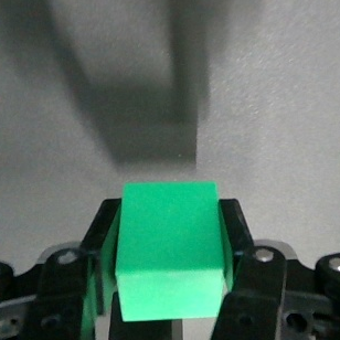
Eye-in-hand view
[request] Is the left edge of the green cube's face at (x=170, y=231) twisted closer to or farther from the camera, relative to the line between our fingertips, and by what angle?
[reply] Closer to the camera by 4°
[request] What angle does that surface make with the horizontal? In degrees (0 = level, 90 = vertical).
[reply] 87°
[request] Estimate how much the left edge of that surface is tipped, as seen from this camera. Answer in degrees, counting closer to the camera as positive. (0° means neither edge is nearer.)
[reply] 0
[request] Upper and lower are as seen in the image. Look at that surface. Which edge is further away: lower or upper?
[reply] The upper edge
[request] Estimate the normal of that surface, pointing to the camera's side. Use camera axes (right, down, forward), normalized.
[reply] [0.00, -0.63, -0.77]
